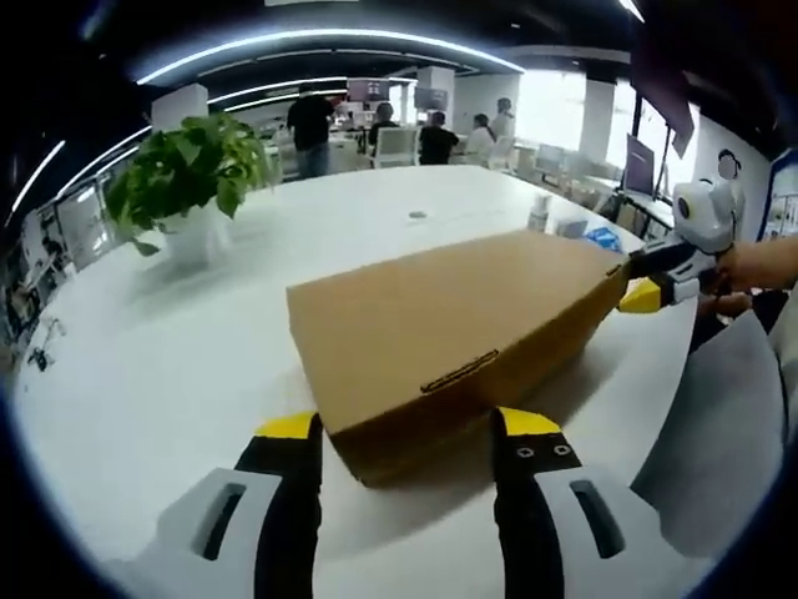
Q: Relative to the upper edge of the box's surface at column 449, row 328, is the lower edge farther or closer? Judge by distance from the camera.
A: Closer
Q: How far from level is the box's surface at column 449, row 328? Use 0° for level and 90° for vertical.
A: 9°
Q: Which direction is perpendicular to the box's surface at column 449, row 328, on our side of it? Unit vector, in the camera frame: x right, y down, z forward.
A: x=-0.09, y=-0.85, z=-0.51
